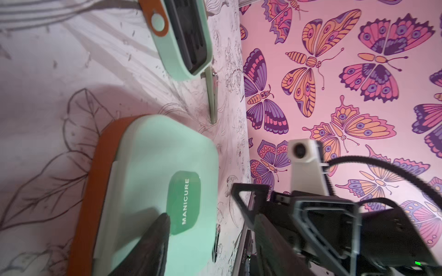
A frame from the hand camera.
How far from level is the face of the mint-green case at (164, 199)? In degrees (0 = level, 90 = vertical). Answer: 6°.
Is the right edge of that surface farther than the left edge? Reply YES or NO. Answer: YES
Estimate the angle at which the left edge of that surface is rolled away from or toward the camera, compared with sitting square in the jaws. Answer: Toward by 62°.
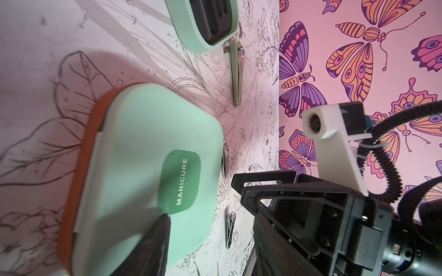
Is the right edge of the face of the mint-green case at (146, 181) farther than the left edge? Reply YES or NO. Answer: YES
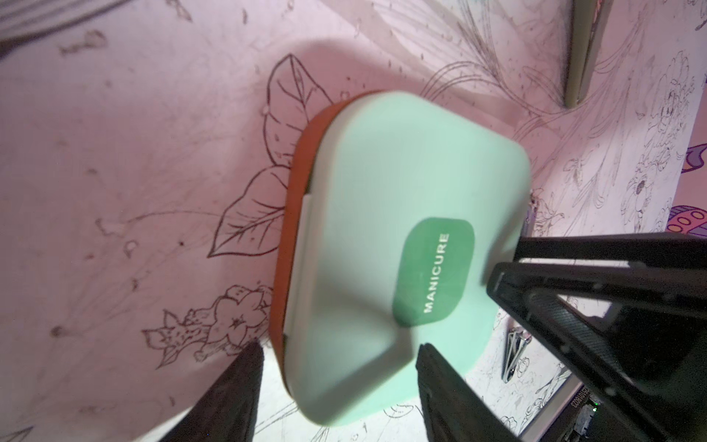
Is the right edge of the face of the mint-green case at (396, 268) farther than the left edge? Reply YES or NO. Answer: YES
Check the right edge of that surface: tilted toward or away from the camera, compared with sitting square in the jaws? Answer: Away.
